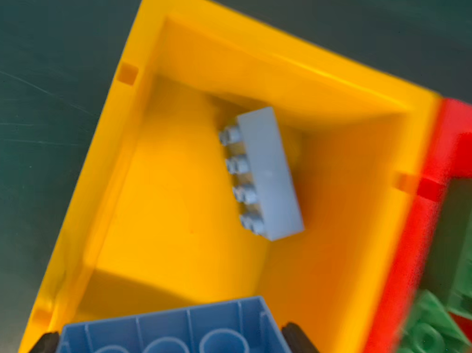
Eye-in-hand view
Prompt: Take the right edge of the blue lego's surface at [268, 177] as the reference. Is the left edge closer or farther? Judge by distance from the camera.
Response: closer

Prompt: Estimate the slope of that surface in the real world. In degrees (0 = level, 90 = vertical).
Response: 2 degrees

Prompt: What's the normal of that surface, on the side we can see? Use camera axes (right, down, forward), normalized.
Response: [0.27, 0.02, -0.96]

